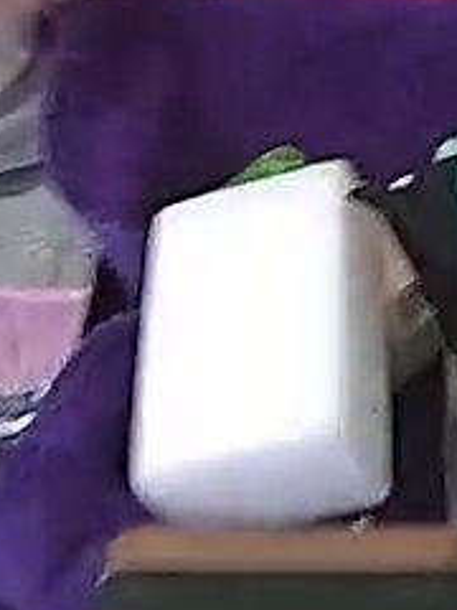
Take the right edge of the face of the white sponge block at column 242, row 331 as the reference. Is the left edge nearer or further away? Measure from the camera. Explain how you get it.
Normal (right, down, forward): (-0.38, -0.58, -0.72)
Result: Further away.
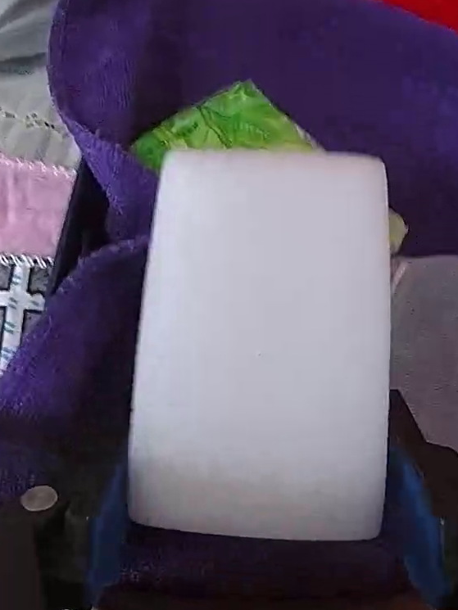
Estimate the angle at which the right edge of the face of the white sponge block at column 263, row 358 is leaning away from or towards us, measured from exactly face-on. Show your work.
Normal (right, down, forward): (-0.06, -0.21, -0.98)
Result: 0°.
